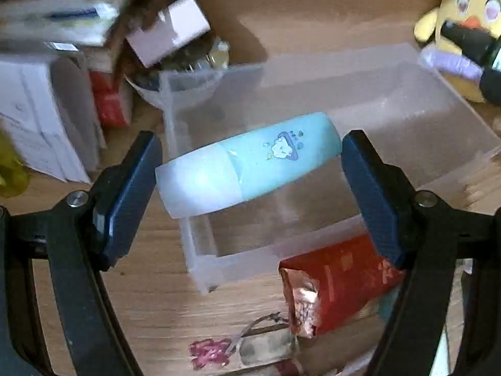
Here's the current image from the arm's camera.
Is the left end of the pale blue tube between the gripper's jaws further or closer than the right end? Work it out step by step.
Ends: left (160, 197); right (337, 129)
Axis, right to left (right, down, forward): (-0.92, 0.37, -0.15)
Result: closer

